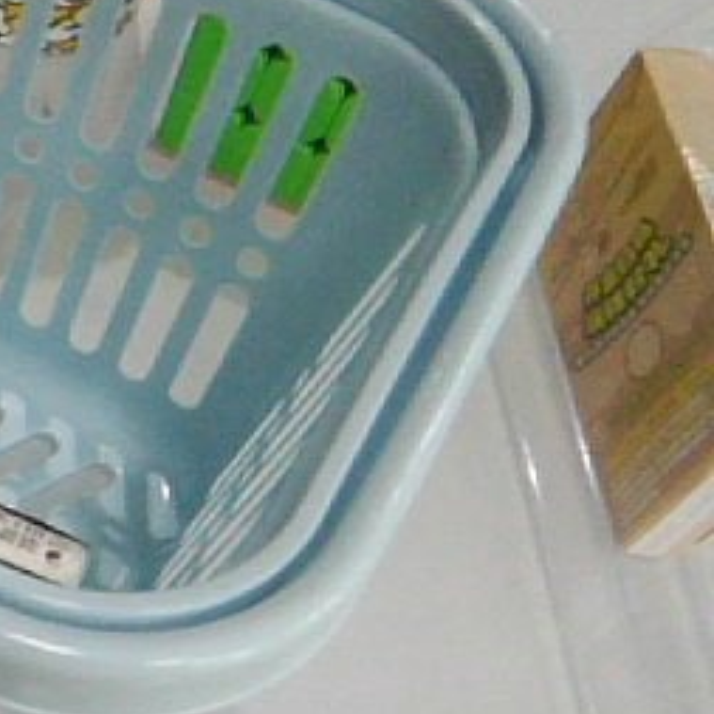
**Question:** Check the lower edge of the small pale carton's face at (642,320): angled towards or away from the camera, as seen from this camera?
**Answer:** towards the camera

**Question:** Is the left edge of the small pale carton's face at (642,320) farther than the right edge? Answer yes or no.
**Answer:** yes

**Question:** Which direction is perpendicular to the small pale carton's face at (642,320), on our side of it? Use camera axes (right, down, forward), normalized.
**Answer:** x=-0.90, y=-0.11, z=-0.42

